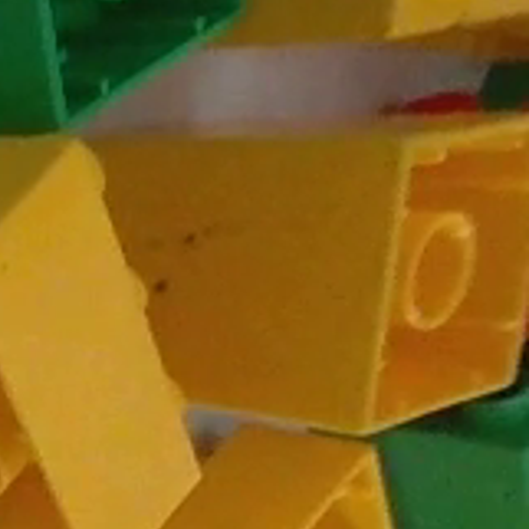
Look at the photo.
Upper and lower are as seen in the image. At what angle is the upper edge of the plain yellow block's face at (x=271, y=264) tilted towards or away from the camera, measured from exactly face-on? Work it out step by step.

Normal (right, down, forward): x=-0.53, y=0.05, z=-0.85
Result: towards by 3 degrees

